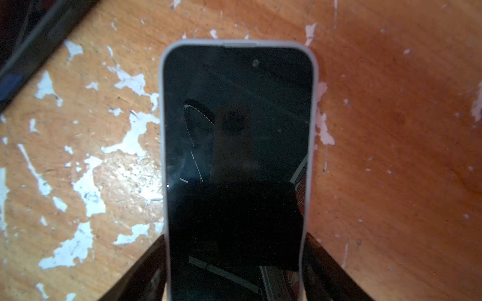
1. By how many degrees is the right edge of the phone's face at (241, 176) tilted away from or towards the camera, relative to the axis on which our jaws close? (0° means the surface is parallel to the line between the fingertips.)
away by 1 degree
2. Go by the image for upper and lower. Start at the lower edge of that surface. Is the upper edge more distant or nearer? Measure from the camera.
nearer
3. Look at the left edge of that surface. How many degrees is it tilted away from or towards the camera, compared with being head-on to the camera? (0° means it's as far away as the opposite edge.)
towards by 4 degrees
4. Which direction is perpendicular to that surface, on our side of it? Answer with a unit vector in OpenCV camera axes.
(0.06, 0.12, -0.99)
